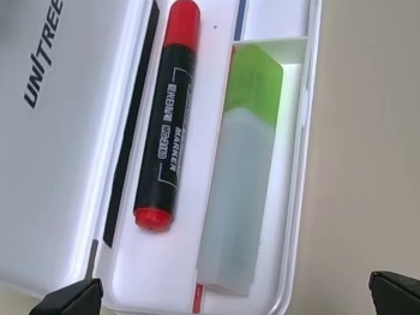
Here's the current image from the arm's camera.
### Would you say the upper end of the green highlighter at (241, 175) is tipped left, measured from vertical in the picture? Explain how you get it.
Ends: upper (262, 46); lower (222, 292)
Result: no

